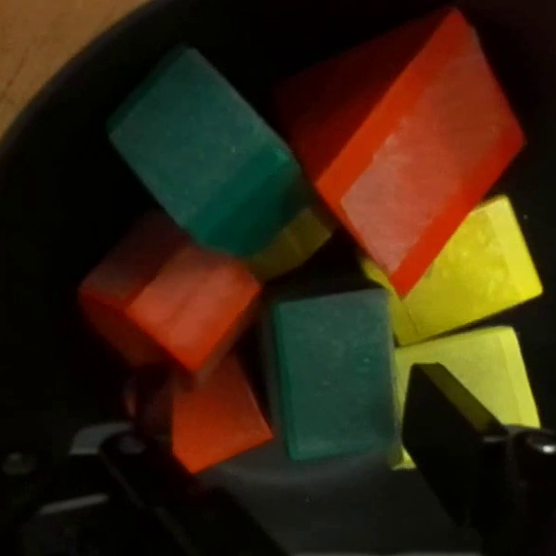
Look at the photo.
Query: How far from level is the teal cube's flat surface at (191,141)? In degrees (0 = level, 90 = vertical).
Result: 13°.
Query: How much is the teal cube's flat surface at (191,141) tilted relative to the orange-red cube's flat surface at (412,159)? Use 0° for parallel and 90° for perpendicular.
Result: 33°.
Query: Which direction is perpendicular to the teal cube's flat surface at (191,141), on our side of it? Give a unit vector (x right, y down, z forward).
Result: [-0.02, 0.11, -0.99]
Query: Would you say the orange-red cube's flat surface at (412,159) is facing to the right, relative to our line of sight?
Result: Yes.
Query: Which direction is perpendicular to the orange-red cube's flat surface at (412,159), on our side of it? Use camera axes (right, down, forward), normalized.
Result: [0.52, 0.18, -0.83]
